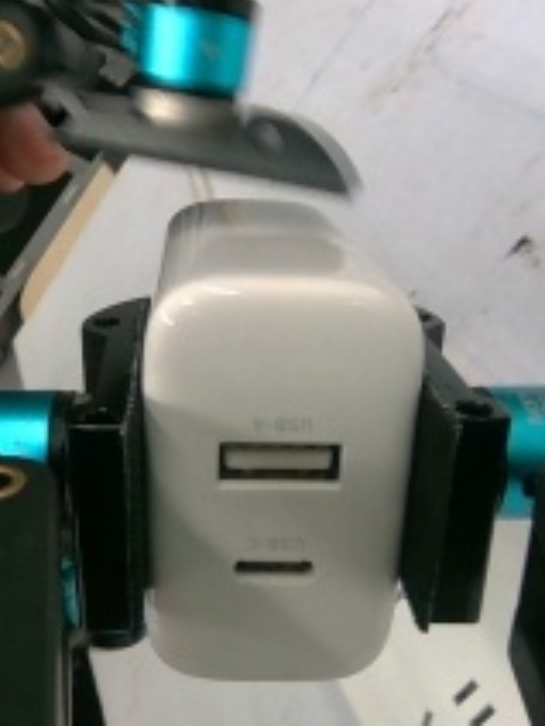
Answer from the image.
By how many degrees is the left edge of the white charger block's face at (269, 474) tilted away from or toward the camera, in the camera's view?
Toward by 8 degrees.
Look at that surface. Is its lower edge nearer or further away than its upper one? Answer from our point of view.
Further away.
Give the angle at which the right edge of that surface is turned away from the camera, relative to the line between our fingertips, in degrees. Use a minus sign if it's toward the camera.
0
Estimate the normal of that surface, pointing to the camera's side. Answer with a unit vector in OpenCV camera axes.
x=0.13, y=0.33, z=-0.94
